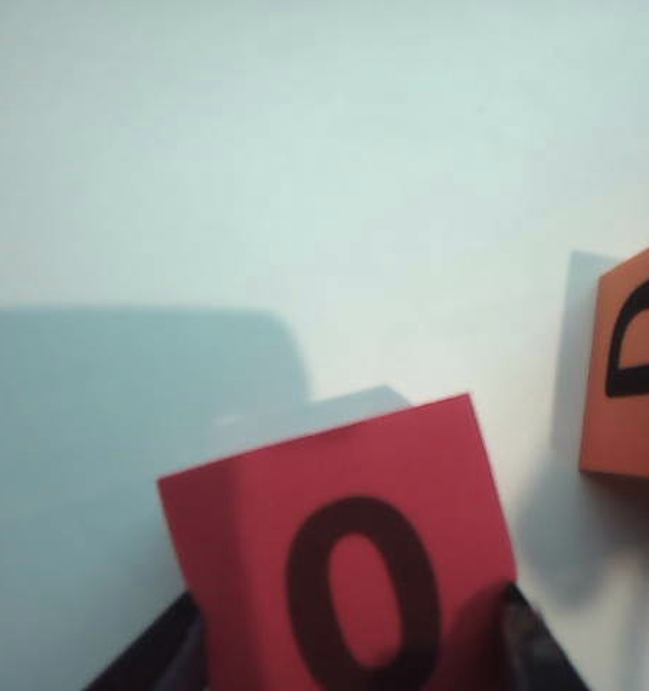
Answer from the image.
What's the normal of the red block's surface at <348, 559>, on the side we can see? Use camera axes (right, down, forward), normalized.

[0.05, -0.17, -0.98]

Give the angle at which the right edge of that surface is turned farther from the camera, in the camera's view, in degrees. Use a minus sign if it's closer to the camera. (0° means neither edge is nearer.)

5

